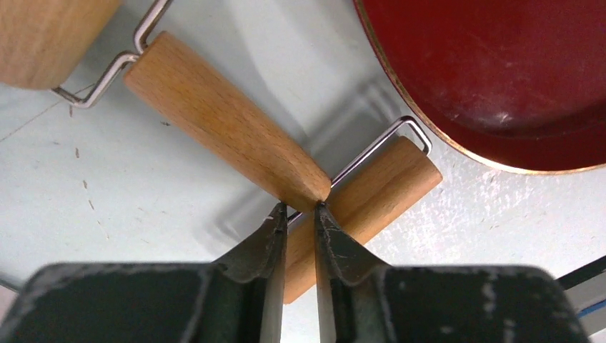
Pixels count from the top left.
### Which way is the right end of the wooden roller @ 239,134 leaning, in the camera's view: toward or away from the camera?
away from the camera

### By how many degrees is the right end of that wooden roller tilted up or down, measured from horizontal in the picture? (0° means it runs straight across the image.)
38° down

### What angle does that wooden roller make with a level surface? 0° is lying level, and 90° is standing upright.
0°

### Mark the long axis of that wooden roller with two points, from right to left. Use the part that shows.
324,200 and 140,55

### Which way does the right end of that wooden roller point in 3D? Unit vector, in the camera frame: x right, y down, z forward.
[0.67, 0.55, 0.50]

